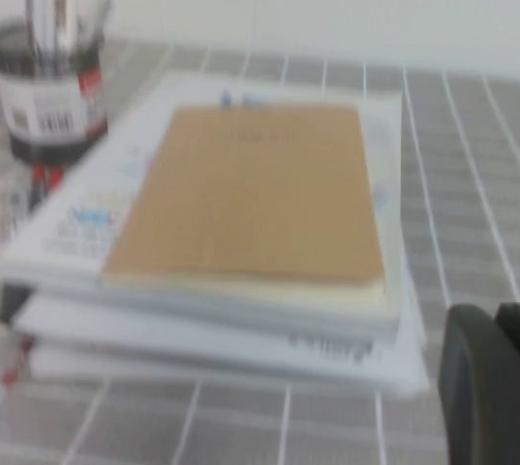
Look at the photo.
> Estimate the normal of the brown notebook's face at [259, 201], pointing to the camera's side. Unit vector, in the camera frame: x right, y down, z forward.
[0.01, -0.77, -0.64]
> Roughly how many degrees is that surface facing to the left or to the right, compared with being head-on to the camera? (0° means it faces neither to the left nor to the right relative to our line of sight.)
To the right by 1 degree
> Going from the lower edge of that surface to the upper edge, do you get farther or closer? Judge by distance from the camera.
Farther
